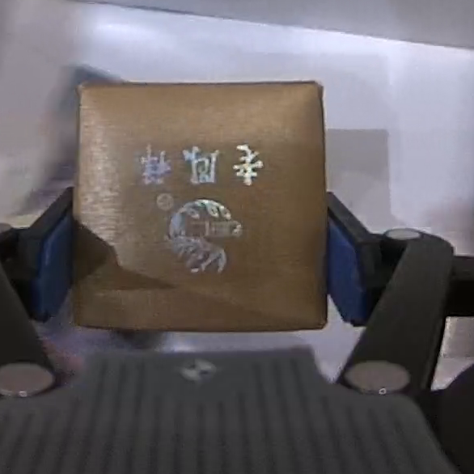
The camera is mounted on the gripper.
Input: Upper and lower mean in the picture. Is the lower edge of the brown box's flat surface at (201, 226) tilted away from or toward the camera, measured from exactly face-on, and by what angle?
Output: 7 degrees away
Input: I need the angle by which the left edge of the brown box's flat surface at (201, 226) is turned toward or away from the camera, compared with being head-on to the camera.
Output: 6 degrees away
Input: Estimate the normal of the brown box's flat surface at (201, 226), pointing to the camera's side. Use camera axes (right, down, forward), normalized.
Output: x=-0.04, y=0.13, z=-0.99
